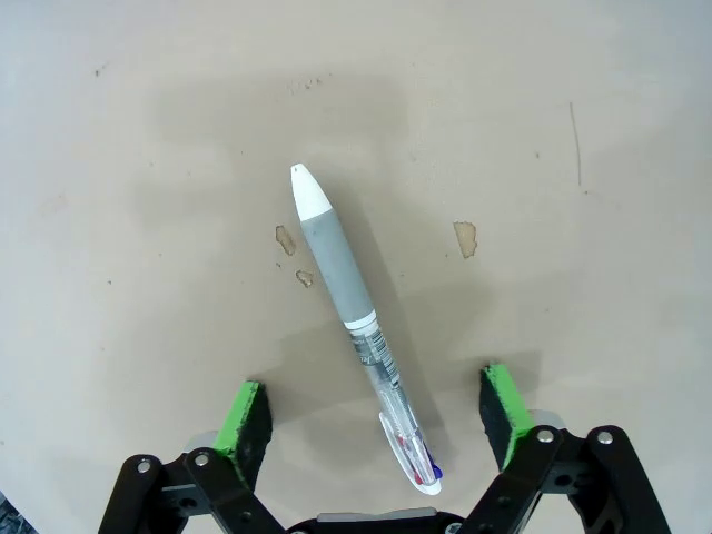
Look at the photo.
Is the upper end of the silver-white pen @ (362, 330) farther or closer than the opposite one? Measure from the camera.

closer

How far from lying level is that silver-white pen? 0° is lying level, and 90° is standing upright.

1°

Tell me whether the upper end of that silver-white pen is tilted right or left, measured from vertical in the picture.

left

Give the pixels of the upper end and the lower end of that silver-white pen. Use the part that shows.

(297, 163) and (430, 496)

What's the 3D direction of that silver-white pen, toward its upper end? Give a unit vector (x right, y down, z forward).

[-0.34, -0.89, -0.30]

